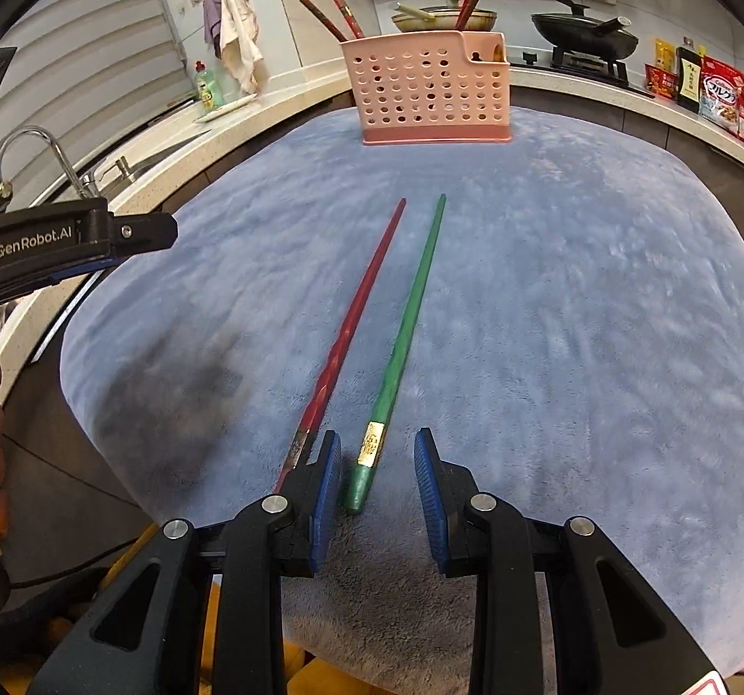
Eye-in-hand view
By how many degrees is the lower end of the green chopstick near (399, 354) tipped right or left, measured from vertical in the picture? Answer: left by 16 degrees
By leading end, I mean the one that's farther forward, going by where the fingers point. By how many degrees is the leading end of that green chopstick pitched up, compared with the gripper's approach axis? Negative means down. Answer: 42
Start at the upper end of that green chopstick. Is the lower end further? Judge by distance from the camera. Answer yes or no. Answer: no
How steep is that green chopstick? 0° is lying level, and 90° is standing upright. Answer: 1 degree
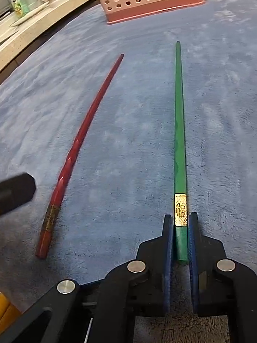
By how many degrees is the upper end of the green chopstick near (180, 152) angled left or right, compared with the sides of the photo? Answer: left by 1 degree
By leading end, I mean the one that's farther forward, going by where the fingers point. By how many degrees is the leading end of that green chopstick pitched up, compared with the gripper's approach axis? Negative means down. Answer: 41
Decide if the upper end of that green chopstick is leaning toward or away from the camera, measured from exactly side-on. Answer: away
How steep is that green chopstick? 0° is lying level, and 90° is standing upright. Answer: 1 degree
